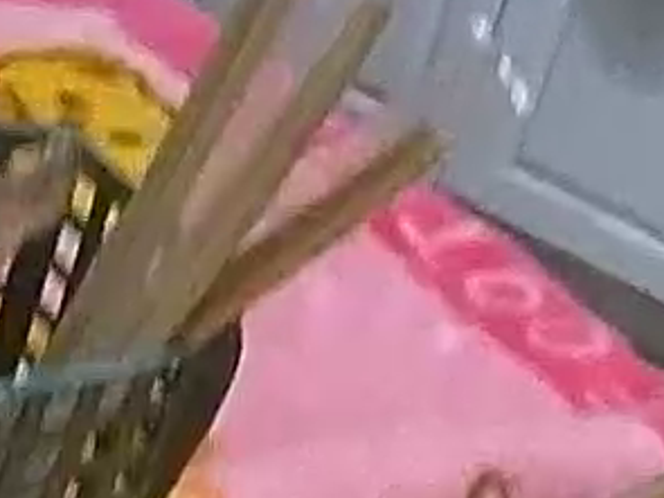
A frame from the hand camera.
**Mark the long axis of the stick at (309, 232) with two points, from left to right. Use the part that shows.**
(177, 332) and (439, 131)

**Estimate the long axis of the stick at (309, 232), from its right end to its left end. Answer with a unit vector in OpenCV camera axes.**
x=-0.77, y=0.57, z=0.28

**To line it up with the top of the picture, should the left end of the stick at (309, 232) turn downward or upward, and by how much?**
turn it 38 deg upward

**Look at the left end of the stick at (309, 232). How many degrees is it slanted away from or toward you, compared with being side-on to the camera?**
17 deg away from me

